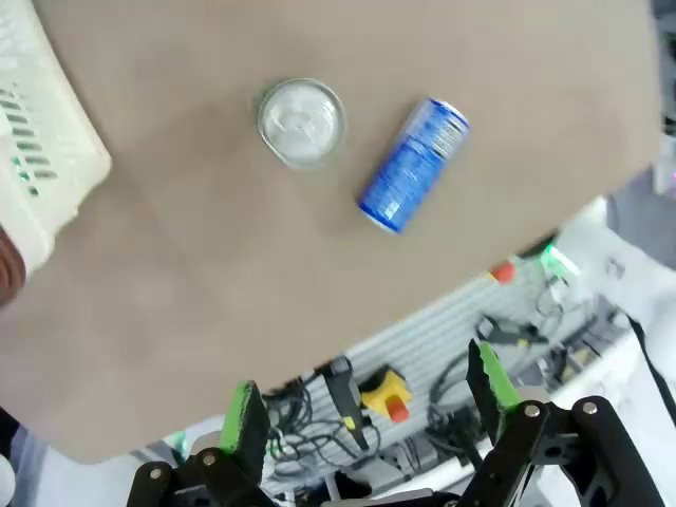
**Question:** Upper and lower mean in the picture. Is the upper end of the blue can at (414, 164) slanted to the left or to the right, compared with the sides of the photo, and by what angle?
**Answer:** 33 deg right.

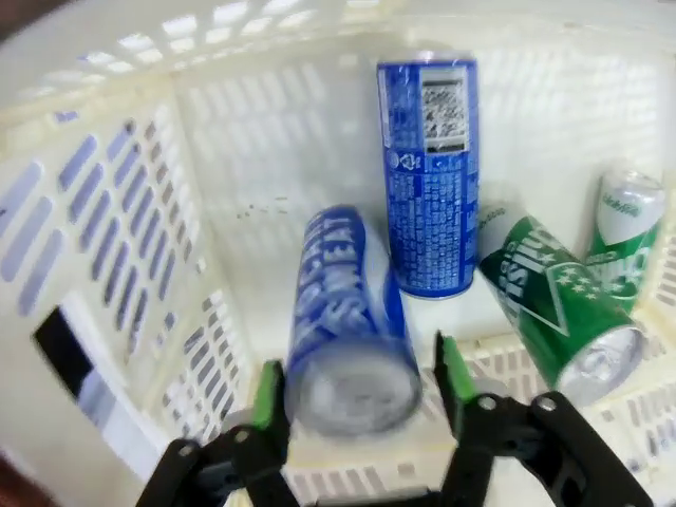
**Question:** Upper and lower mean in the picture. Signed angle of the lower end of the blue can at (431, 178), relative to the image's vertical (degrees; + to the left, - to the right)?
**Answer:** -2

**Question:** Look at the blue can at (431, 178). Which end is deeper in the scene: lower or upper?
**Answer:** Lower.

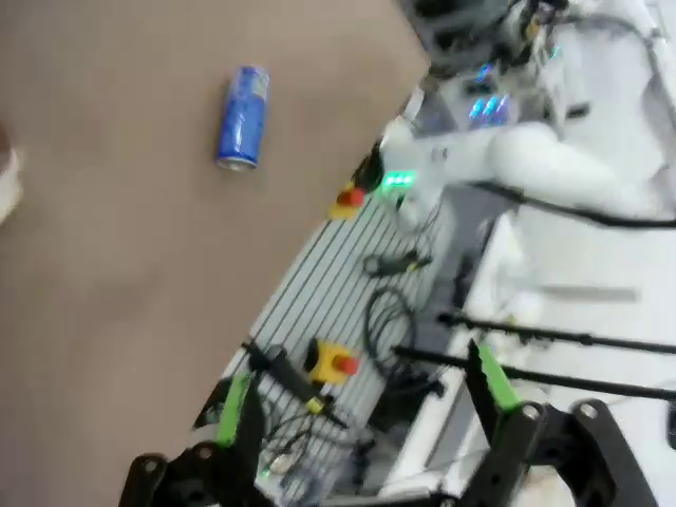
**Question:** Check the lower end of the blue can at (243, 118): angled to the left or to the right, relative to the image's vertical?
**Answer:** Left.

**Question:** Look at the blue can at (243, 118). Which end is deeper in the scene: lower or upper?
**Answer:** Upper.

